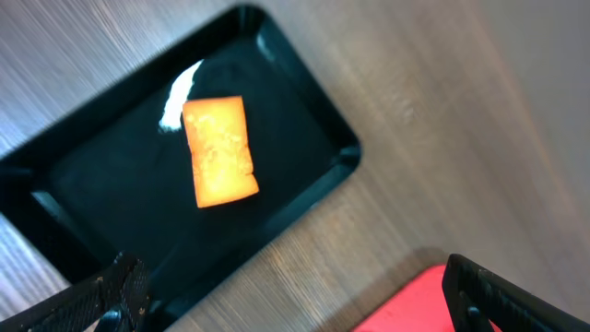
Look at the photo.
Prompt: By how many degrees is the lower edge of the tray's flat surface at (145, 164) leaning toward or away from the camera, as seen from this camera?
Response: 0°.

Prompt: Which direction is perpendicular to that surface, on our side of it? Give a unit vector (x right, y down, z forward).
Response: (0.21, 0.00, -0.98)

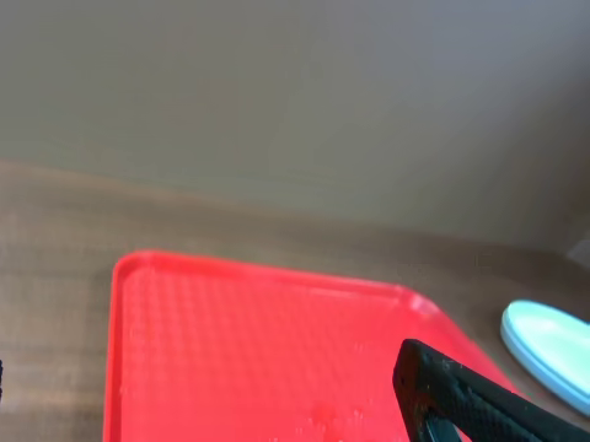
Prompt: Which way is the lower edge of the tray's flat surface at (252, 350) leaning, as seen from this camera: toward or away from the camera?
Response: Toward the camera.

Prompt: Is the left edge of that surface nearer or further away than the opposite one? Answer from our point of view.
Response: Nearer.

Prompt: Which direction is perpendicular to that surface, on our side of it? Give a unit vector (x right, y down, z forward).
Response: (0.37, -0.83, -0.41)

